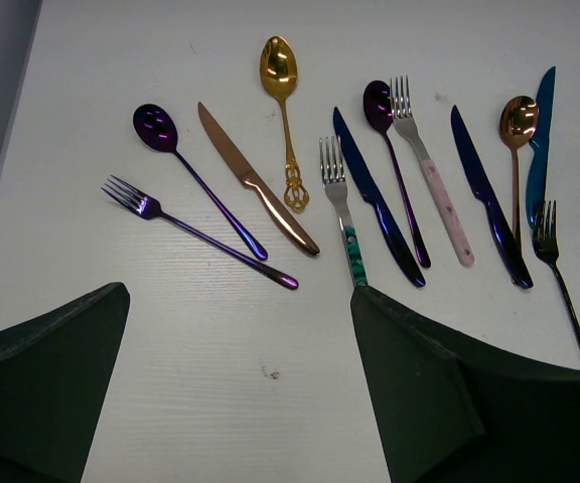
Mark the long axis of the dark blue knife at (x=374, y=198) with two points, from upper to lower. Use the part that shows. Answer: (x=330, y=110) and (x=418, y=287)
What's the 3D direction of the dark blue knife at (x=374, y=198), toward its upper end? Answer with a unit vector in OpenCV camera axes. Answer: (-0.36, -0.89, 0.29)
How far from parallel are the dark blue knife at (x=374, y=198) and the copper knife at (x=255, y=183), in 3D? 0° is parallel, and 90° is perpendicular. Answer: 17 deg
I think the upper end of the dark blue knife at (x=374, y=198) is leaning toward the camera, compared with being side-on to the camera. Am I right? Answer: no
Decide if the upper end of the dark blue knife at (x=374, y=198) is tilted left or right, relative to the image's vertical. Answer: left
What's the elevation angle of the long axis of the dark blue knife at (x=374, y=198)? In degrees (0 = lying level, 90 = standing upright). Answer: 1 deg
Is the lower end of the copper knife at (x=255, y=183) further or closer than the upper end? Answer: closer
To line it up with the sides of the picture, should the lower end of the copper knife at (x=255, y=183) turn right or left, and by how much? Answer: turn it left by 39 deg
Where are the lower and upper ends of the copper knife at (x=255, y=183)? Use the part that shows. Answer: (x=314, y=256) and (x=193, y=107)
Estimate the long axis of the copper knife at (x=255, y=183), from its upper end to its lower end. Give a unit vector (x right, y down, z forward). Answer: (0.61, 0.76, -0.22)
